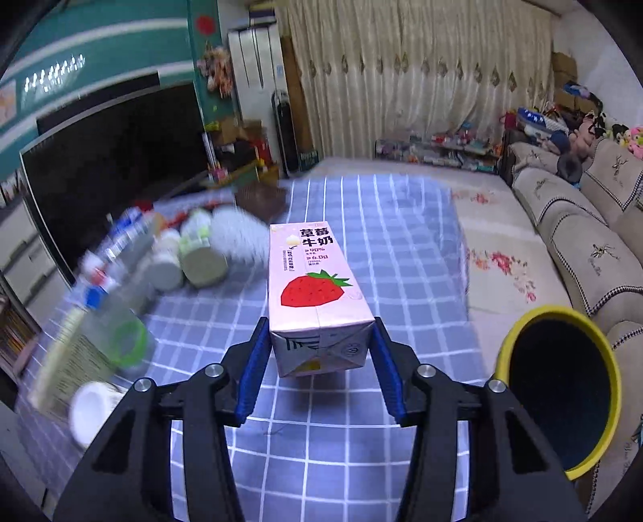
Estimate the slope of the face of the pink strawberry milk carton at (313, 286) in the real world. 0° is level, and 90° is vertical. 8 degrees.
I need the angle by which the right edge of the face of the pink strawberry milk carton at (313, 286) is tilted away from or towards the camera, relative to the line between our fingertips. 0 degrees.
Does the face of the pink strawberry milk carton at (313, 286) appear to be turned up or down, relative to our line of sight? Up.
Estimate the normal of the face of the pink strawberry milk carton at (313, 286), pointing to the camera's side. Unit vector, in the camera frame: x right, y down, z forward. (0.01, -0.81, -0.59)
